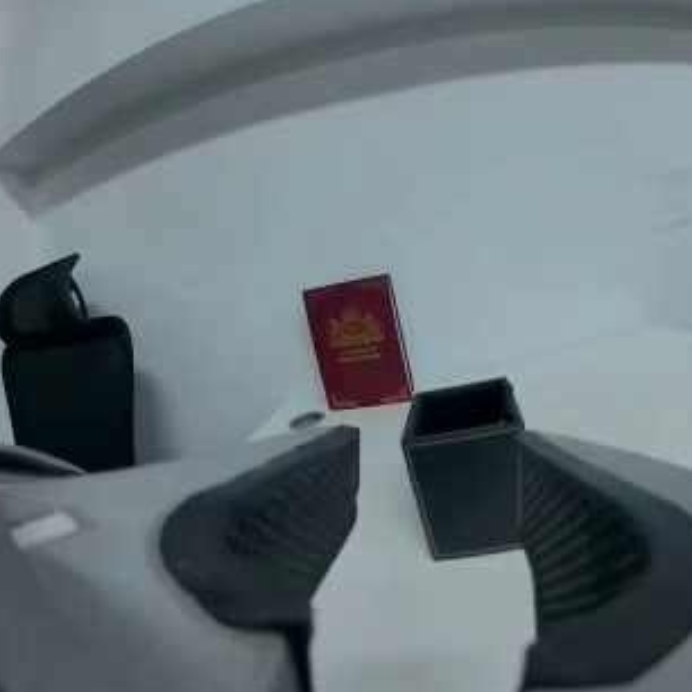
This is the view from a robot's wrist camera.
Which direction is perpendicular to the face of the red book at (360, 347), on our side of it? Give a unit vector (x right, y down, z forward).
x=-0.34, y=0.25, z=-0.91
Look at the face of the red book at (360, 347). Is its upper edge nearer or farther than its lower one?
Nearer.
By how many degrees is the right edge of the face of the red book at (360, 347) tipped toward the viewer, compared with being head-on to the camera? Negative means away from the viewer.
18
